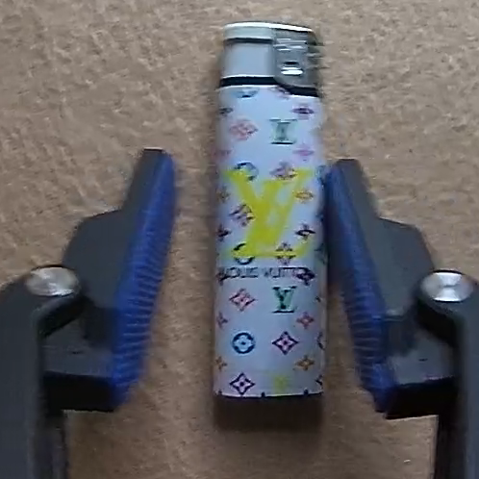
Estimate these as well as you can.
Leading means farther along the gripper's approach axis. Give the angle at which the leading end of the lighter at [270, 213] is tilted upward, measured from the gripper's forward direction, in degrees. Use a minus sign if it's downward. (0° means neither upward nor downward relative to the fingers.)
51
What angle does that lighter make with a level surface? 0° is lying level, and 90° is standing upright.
1 deg
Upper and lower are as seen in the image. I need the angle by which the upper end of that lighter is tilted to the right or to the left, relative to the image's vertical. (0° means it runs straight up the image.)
0 deg
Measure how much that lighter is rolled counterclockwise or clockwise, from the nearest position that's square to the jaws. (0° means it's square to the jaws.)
0 deg
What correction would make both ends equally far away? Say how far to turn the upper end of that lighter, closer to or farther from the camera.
Turn it 5 deg closer to the camera
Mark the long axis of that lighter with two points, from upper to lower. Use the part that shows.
[270, 23] and [269, 401]
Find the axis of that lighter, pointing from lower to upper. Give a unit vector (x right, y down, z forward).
[0.01, -1.00, 0.04]
